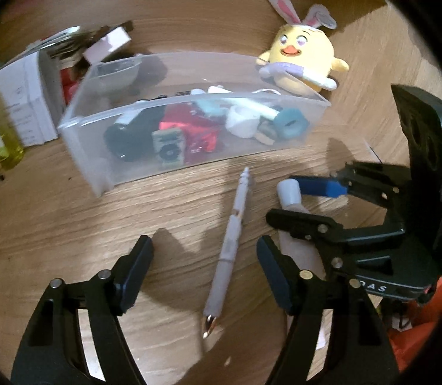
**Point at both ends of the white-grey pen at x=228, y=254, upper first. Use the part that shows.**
x=246, y=167 and x=203, y=338

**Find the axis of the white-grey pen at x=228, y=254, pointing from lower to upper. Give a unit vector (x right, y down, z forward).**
[0.23, -0.76, 0.61]

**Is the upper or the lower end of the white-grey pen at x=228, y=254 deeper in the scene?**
upper

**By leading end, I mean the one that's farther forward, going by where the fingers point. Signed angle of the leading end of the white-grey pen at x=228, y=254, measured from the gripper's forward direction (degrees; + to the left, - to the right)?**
-20

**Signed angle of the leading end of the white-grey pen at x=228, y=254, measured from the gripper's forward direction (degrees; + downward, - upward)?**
-37

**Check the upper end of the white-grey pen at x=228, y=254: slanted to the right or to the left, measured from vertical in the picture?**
right

